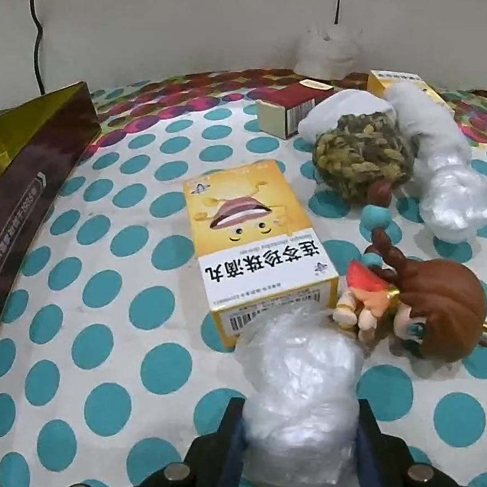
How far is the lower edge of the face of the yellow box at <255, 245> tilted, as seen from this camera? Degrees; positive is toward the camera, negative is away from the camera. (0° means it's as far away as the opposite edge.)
42
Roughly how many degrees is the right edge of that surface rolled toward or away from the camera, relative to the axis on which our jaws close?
0°.
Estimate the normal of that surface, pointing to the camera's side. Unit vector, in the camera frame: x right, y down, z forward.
x=-0.11, y=-0.68, z=-0.73
